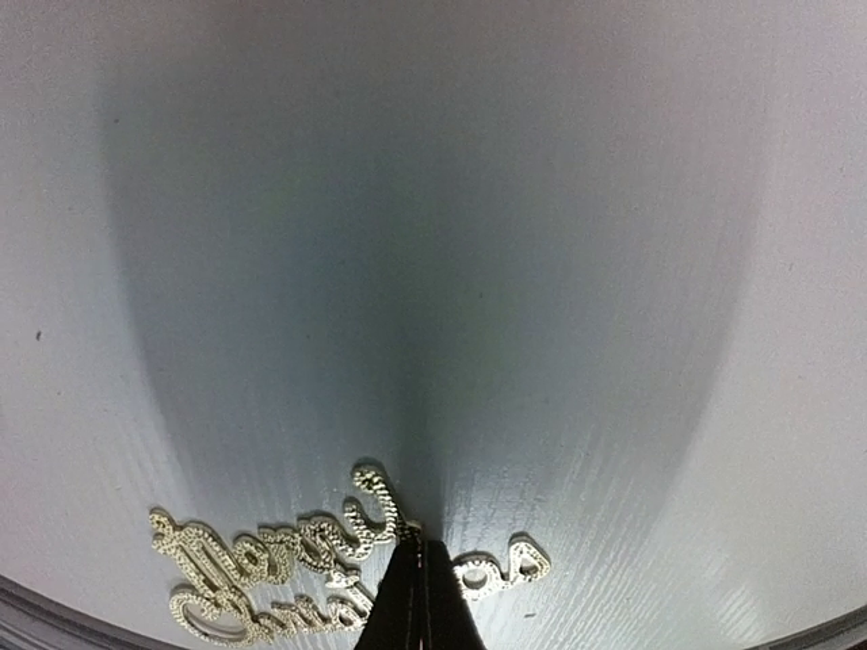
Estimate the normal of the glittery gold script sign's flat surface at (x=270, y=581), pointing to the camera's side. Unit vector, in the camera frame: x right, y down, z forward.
x=-0.01, y=0.43, z=-0.90
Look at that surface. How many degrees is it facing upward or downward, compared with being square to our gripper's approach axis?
1 degree upward
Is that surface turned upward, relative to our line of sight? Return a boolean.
False
